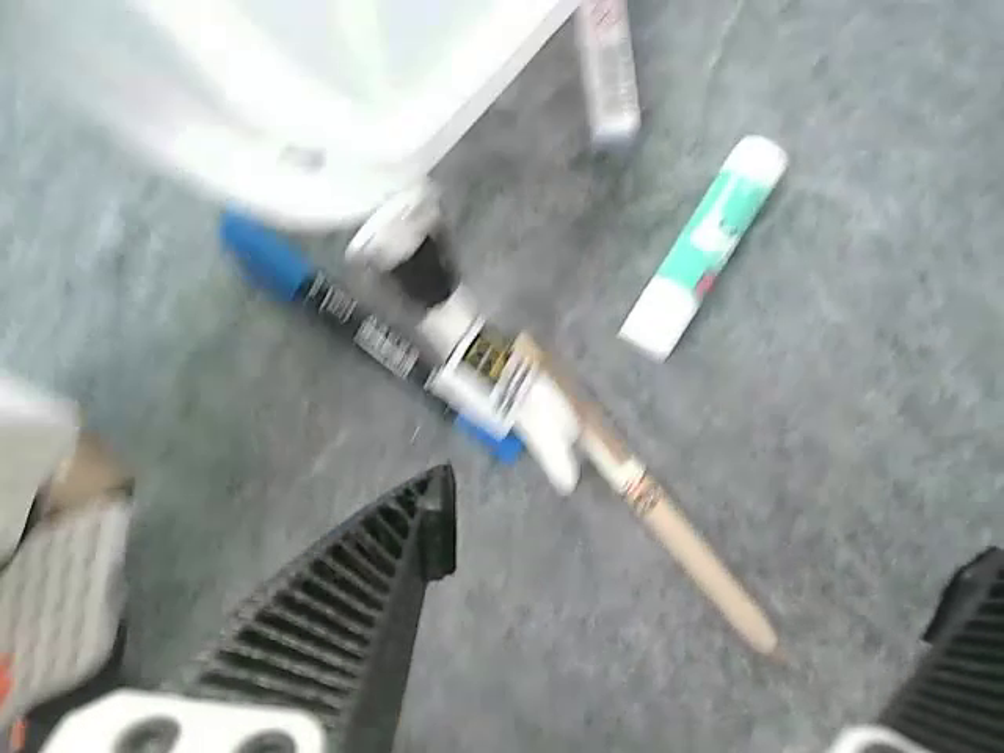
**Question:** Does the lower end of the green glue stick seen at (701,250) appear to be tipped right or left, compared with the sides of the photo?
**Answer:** Left.

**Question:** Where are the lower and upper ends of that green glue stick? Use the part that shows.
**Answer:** (639,350) and (770,140)

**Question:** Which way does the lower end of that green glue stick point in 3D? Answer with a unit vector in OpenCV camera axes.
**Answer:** x=-0.53, y=0.84, z=-0.05

